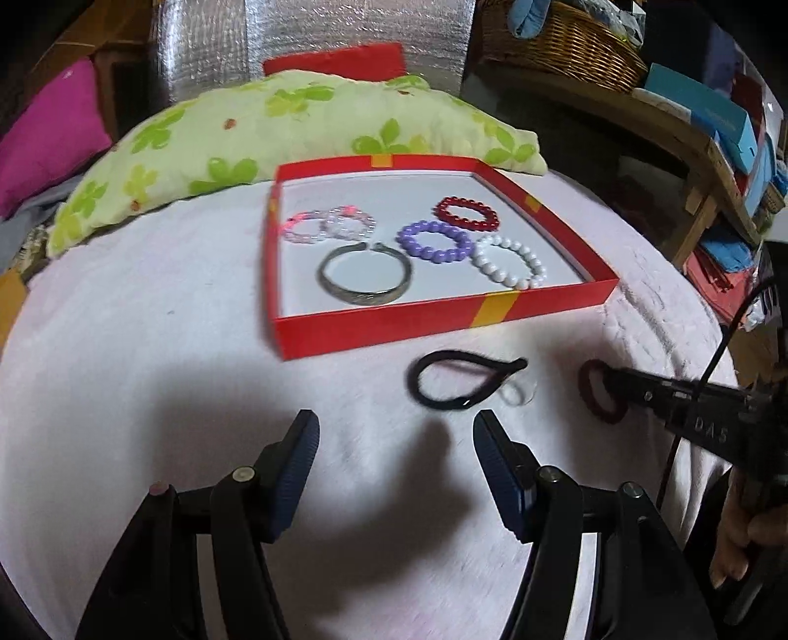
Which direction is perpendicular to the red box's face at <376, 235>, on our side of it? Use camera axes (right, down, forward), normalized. x=0.08, y=-0.68, z=-0.73
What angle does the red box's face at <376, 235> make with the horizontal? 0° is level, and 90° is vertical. 1°.
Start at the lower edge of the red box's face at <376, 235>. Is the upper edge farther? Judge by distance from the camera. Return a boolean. True
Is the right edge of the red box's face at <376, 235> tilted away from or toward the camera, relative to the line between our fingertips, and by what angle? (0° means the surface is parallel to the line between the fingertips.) 4° away from the camera.
